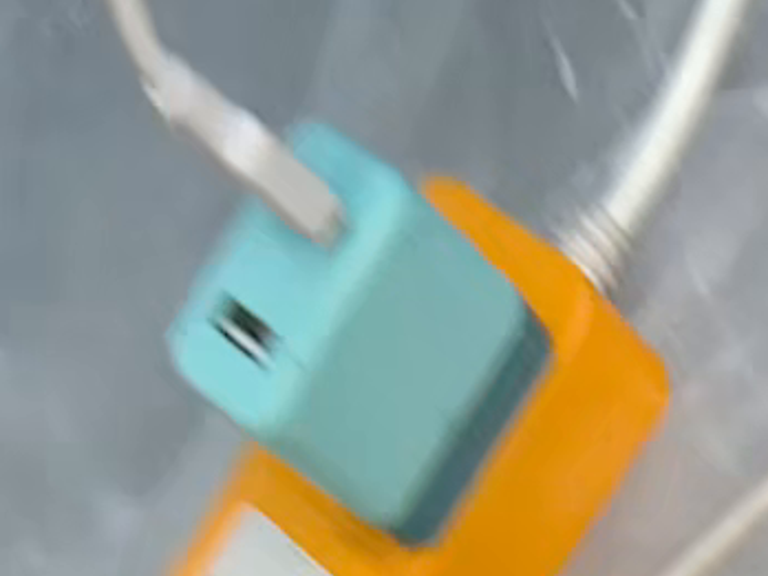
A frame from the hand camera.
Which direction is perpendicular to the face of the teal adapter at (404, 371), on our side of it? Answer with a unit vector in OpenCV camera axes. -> (0.59, 0.35, -0.73)
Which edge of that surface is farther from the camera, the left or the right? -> the right edge
